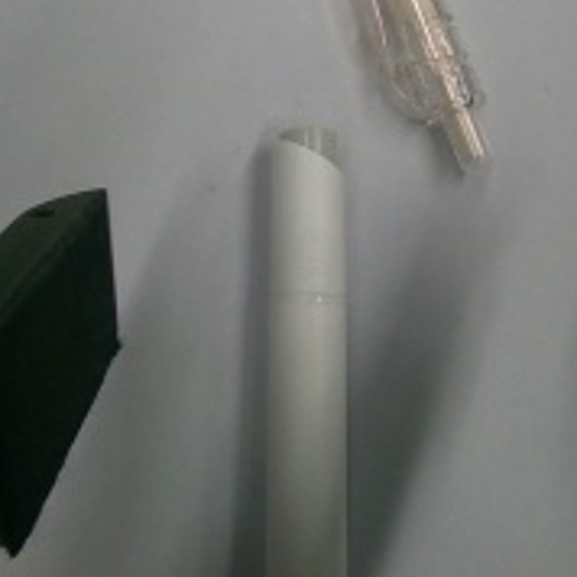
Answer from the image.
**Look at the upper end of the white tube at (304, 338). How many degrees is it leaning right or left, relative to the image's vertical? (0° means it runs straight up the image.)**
0 degrees

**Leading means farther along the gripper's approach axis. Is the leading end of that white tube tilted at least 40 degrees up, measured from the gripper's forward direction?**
Yes

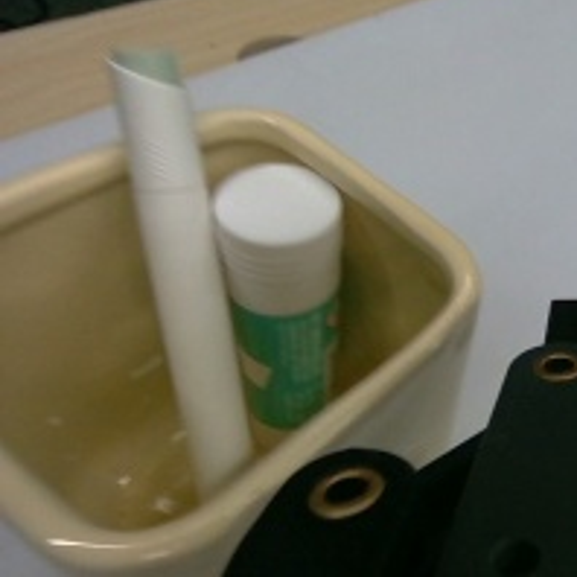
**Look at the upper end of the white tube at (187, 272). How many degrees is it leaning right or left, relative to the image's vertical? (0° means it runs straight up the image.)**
10 degrees left

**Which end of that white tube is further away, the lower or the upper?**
Lower

